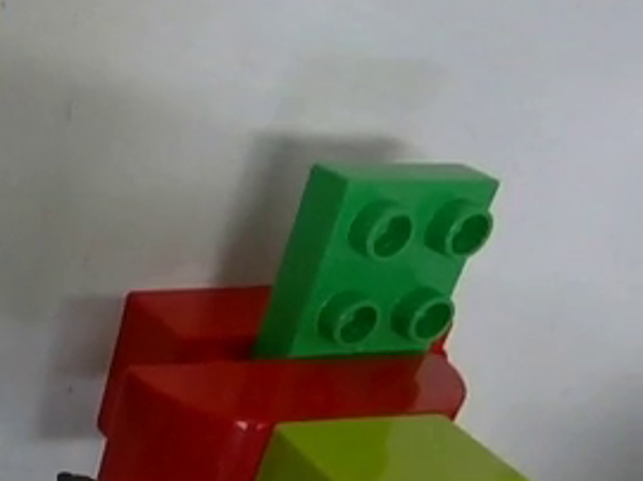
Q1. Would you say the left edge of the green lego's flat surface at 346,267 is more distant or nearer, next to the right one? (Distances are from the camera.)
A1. Nearer.

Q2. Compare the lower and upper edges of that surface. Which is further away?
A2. Lower.

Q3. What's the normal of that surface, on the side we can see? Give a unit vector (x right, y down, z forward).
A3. x=0.57, y=0.40, z=-0.72

